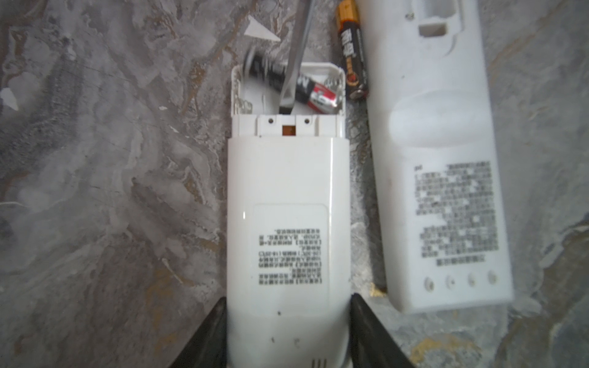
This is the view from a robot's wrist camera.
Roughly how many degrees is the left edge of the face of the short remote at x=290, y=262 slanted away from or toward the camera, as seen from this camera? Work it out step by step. Normal (right, down, forward): x=0.07, y=-0.08, z=-0.99
Result: 3° toward the camera
